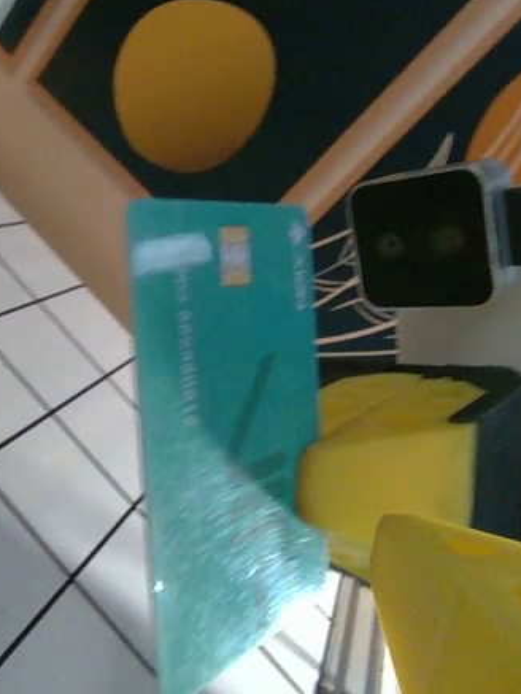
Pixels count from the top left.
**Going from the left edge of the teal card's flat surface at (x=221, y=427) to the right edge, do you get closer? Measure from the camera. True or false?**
false

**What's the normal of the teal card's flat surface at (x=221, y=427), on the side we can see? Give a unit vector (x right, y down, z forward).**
x=0.80, y=0.04, z=-0.60

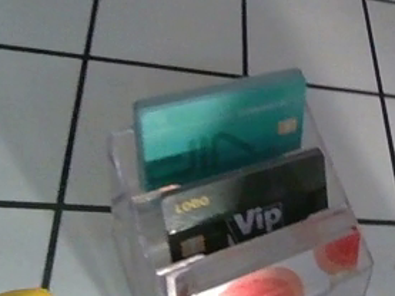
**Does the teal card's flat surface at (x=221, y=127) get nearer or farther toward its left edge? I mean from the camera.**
nearer

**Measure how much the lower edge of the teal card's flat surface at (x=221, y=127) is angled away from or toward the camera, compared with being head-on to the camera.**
31 degrees away from the camera

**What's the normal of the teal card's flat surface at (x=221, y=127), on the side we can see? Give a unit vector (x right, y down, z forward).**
x=0.37, y=0.50, z=-0.78

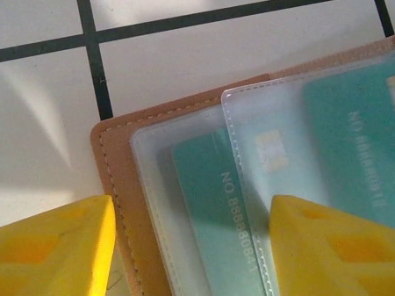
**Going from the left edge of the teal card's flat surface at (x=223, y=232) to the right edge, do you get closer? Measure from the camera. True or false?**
false

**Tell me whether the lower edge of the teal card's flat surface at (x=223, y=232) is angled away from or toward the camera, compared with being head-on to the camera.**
away from the camera

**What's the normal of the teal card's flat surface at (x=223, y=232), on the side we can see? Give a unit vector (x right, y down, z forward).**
x=0.10, y=0.12, z=-0.99

